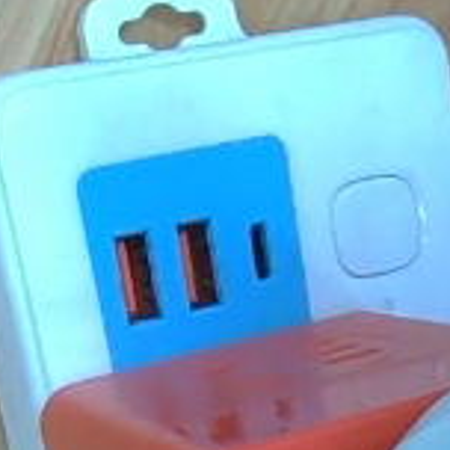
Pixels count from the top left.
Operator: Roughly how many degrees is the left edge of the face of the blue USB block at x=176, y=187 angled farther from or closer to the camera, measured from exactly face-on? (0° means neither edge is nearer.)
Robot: closer to the camera by 20°
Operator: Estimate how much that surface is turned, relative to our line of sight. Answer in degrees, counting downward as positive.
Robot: -2
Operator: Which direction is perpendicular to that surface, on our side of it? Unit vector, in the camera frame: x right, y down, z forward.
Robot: [0.38, 0.00, -0.92]
